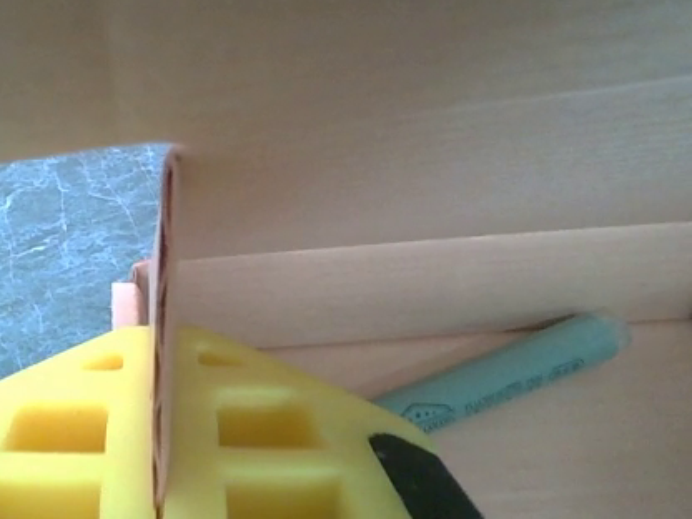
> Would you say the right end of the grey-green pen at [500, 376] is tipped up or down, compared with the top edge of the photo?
up
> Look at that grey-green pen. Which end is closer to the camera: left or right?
left
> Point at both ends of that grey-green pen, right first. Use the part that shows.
[627, 325] and [385, 423]
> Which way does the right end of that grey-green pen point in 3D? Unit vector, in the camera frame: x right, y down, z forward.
x=0.88, y=-0.34, z=0.34
